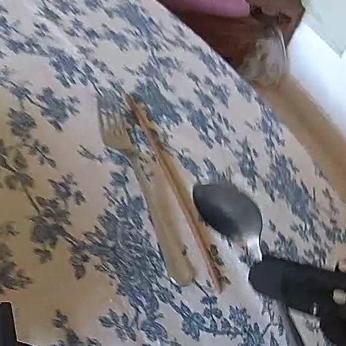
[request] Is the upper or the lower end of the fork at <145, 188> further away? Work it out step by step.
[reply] Ends: upper <97, 95>; lower <187, 284>
Axis, lower to upper (right, down, forward): (-0.42, -0.76, 0.49)
Result: upper
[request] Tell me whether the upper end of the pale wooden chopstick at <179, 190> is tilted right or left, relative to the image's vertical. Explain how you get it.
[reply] Ends: upper <128, 93>; lower <222, 290>
Result: left
